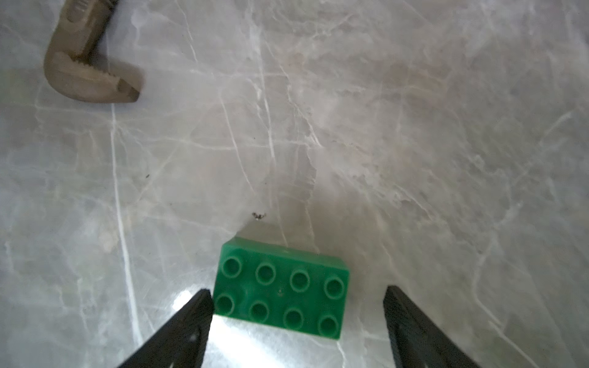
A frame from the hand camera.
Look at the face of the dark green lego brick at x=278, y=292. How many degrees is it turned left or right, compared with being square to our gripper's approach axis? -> right by 1°
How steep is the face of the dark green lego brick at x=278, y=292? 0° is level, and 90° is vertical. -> 1°
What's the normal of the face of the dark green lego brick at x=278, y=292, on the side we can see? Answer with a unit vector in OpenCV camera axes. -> (0.02, -0.05, -1.00)
